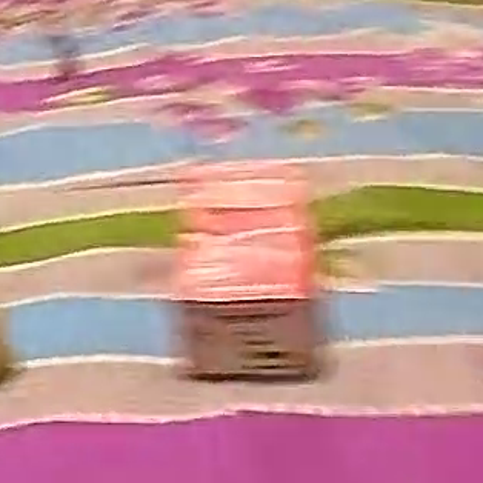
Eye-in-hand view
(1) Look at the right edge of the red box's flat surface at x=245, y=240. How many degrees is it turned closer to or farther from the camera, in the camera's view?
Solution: closer to the camera by 3°
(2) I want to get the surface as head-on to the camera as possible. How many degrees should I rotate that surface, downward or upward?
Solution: turn it downward by 61°
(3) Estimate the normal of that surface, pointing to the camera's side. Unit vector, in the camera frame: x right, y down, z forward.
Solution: [-0.03, -0.87, -0.49]
